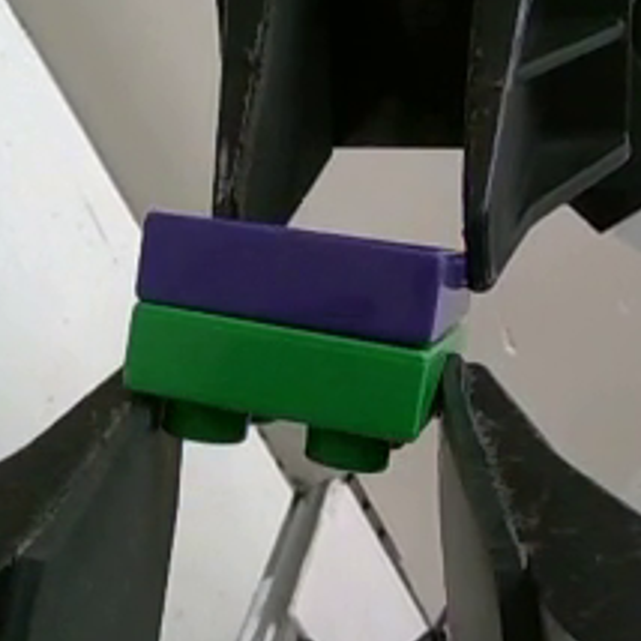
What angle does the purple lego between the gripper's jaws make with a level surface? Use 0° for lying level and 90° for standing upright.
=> 57°.
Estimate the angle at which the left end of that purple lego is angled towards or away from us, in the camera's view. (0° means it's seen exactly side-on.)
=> 12° away.
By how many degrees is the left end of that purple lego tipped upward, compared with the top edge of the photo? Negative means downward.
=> 9
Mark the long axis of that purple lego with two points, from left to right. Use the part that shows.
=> (140, 256) and (466, 305)
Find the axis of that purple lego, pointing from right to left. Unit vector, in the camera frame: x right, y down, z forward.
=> [-0.97, -0.15, 0.19]
